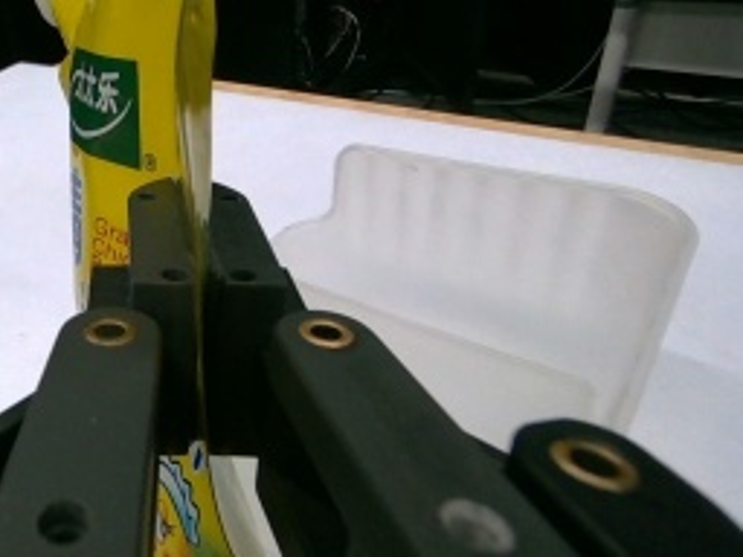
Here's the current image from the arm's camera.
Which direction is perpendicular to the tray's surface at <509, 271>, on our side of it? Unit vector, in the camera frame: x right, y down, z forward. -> [-0.45, 0.41, -0.80]
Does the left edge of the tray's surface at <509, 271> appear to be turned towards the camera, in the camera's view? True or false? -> False.
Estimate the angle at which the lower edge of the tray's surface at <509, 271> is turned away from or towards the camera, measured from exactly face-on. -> 25° away from the camera.
